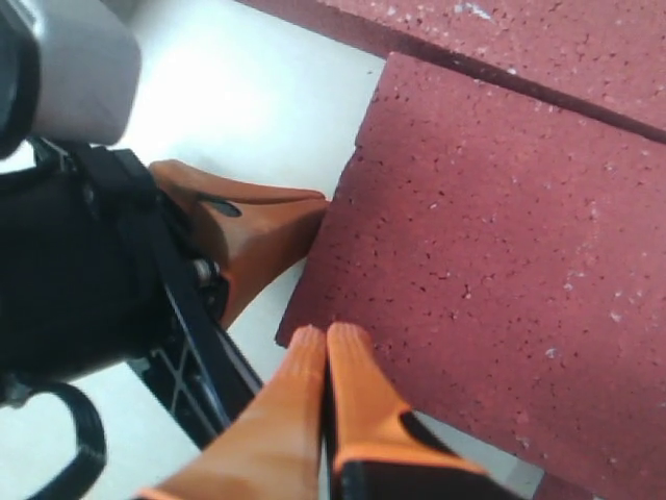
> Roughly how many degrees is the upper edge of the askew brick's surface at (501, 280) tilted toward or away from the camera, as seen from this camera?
Toward by 7 degrees.
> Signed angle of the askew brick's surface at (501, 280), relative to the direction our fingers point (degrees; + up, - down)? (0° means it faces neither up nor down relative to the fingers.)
18
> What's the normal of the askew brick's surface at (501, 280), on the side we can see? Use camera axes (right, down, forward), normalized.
x=-0.17, y=0.07, z=-0.98
